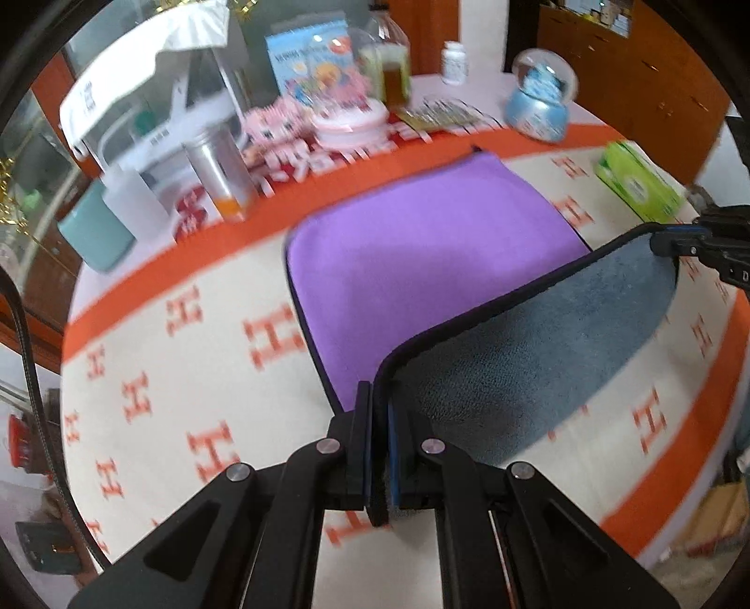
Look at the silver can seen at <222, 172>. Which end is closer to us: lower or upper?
upper

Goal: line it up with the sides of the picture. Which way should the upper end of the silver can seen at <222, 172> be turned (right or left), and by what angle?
turn it 26° right

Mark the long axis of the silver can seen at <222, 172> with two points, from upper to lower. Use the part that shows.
<203, 131> and <243, 213>

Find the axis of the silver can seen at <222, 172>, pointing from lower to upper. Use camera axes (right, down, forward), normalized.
x=-0.14, y=-0.58, z=-0.80

